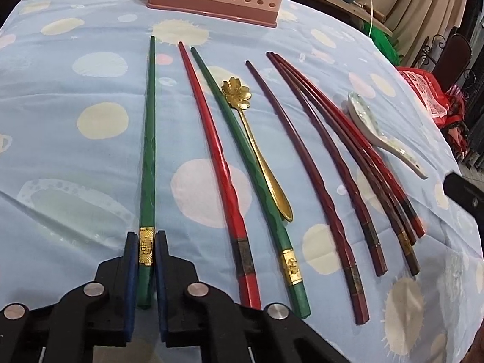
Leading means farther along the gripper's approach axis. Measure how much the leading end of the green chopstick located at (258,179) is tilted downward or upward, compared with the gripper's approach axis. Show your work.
Ends: upper (191,48); lower (303,318)
Axis, lower to upper (right, down, forward): x=-0.34, y=-0.84, z=0.43
Fingers: x=-0.36, y=-0.30, z=0.88
Result: up by 41°
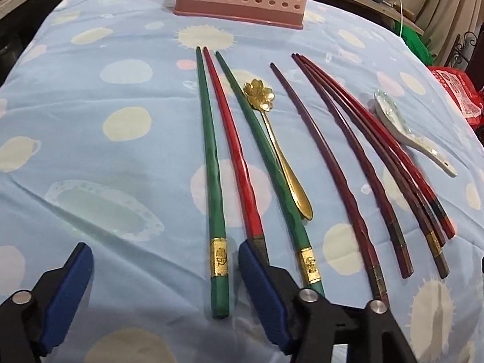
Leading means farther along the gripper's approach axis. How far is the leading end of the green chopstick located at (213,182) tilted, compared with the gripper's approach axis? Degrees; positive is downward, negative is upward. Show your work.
Ends: upper (197,47); lower (220,318)
Axis, lower to upper (right, down, forward): x=-0.13, y=-0.83, z=0.54
Fingers: x=-0.30, y=-0.29, z=0.91
Result: -39
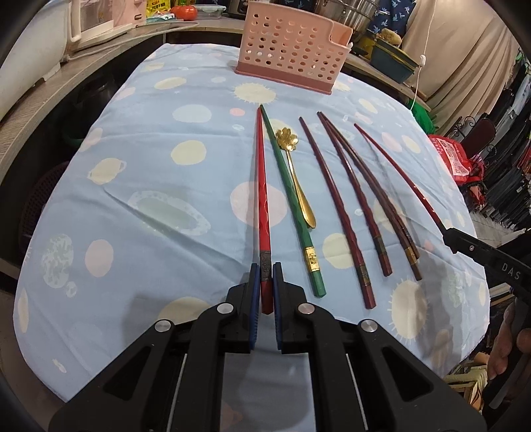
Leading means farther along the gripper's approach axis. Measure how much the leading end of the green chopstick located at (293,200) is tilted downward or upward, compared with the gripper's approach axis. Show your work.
Ends: upper (260,105); lower (321,297)
Axis, lower to upper (right, down, forward): x=-0.20, y=-0.87, z=0.46
Fingers: x=-0.01, y=-0.27, z=0.96
Result: up by 47°
